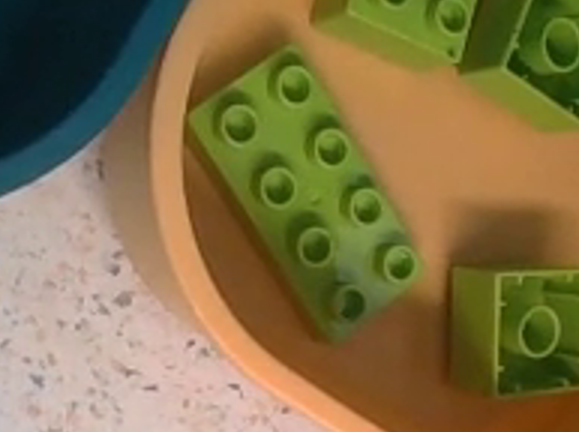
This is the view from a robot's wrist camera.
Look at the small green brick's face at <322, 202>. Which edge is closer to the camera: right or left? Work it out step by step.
Normal (right, down, forward): (0.40, 0.00, -0.91)
Result: the left edge

